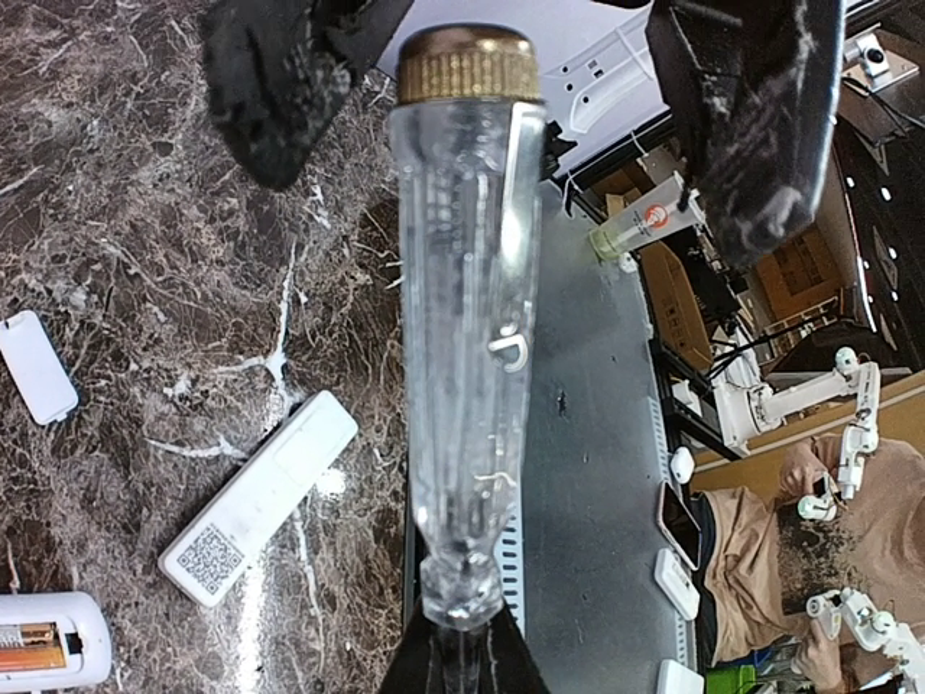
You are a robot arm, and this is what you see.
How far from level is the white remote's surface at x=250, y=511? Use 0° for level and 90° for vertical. 1 degree
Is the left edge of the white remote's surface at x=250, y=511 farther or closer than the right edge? Closer
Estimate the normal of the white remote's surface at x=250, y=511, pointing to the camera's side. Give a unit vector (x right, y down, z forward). x=0.69, y=-0.37, z=-0.62
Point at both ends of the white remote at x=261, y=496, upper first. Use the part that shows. x=341, y=403 and x=183, y=590
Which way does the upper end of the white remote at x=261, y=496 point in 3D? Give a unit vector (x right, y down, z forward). x=0.38, y=-0.54, z=0.75
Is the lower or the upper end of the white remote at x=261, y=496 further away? Upper
